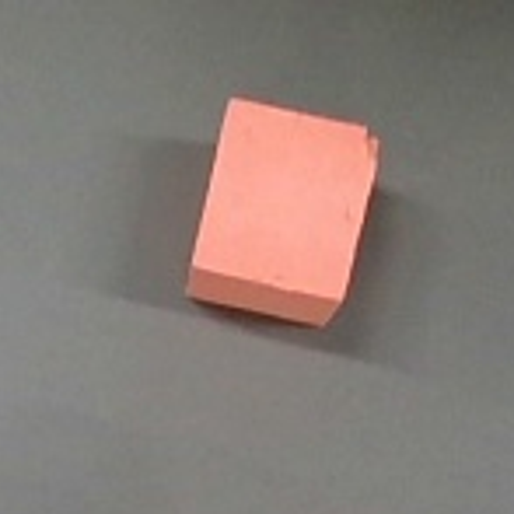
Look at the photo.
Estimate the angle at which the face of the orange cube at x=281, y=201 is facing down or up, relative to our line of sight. 9 degrees up
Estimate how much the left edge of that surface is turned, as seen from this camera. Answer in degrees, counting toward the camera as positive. 4
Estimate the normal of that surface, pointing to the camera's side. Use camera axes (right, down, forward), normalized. (0.05, -0.13, -0.99)
